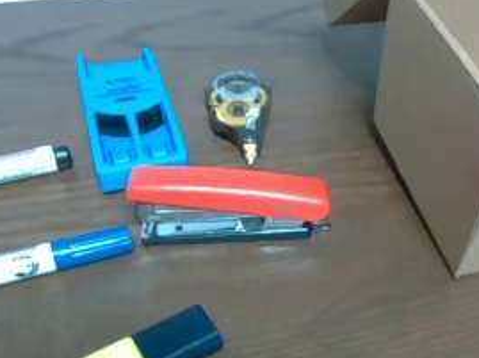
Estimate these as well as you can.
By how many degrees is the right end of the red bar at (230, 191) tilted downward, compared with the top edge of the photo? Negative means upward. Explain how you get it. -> Ends: right (329, 200); left (126, 181)
Result: 5
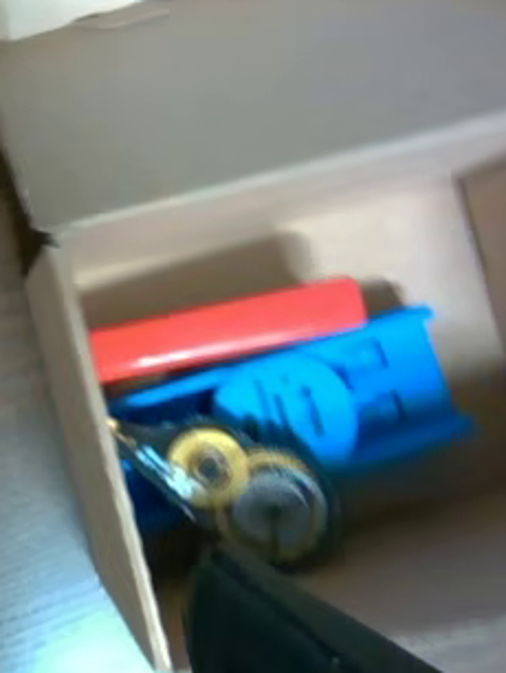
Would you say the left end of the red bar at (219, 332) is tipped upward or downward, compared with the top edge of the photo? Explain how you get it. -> Ends: left (93, 361); right (363, 300)
Result: Down.
